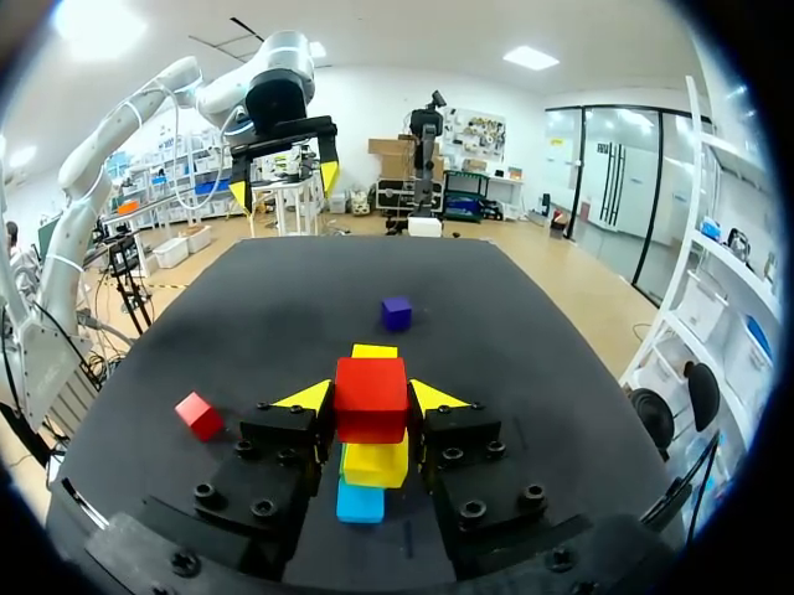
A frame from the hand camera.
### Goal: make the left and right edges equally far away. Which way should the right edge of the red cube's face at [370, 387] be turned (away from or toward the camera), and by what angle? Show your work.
Normal (right, down, forward): x=0.07, y=-0.87, z=-0.50
Result: Turn it 1 degree toward the camera

